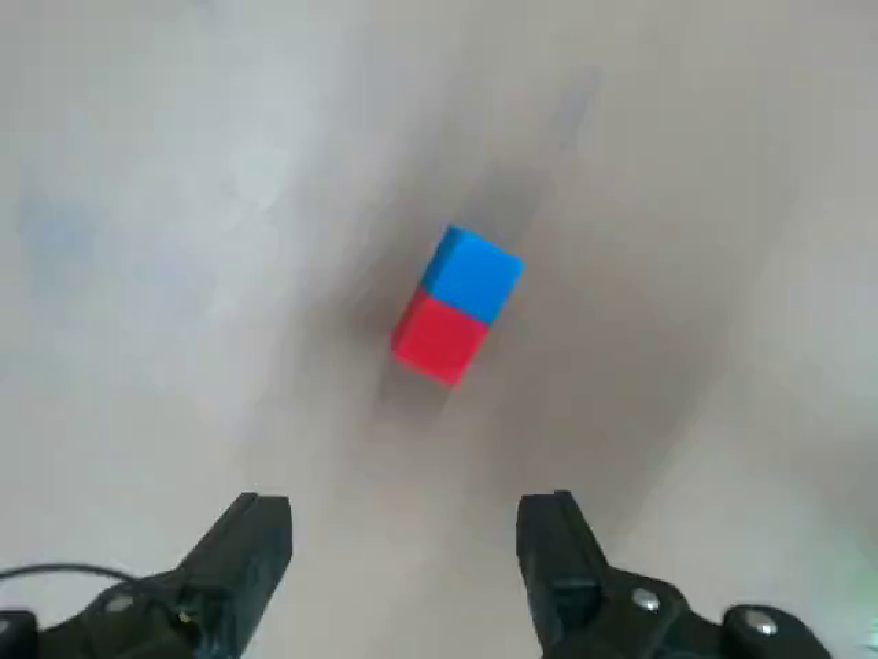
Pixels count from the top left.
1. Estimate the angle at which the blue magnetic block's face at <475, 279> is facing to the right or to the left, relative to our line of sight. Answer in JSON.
{"direction": "right", "degrees": 15}
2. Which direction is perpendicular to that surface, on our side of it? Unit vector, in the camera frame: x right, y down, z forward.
x=0.19, y=0.22, z=-0.96
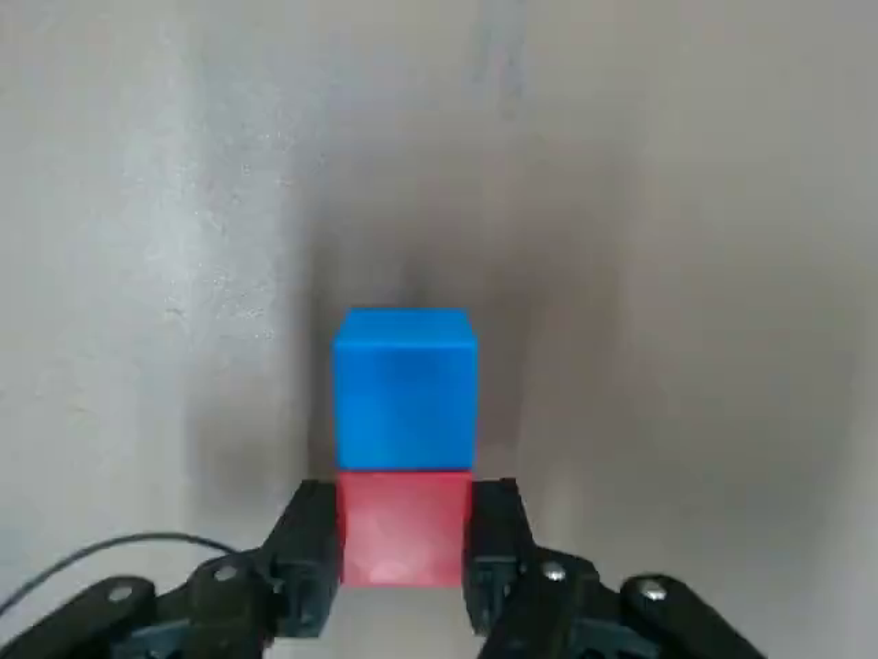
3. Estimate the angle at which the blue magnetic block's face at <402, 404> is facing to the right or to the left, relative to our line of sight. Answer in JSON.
{"direction": "none", "degrees": 0}
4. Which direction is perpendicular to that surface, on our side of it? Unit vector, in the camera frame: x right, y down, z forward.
x=0.06, y=0.16, z=-0.99
